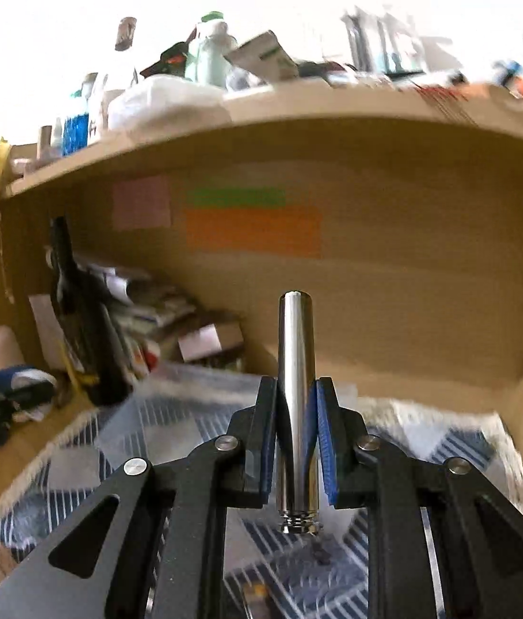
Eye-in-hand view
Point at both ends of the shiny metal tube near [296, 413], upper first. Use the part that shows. [295, 291] and [298, 533]
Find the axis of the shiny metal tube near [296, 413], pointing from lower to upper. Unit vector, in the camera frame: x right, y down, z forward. x=0.04, y=-0.86, z=0.51
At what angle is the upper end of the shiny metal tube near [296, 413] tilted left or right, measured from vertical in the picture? left by 1°
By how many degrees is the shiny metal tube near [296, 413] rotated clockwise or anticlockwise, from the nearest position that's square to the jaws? anticlockwise by 1°
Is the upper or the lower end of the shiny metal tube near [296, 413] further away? upper
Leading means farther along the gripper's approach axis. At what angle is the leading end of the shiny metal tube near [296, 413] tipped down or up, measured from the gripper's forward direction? up by 46°
